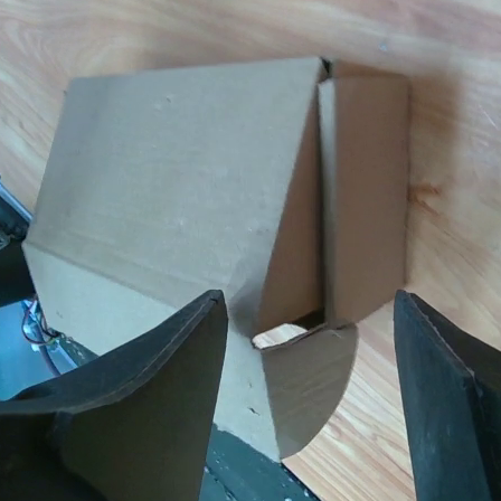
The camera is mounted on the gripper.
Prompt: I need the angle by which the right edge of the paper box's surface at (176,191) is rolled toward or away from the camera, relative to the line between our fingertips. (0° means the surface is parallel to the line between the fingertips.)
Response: Toward the camera by 34°.

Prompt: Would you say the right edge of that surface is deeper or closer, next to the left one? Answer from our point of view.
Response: Closer.

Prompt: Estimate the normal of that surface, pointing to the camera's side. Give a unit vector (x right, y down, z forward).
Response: [-0.67, -0.16, -0.72]

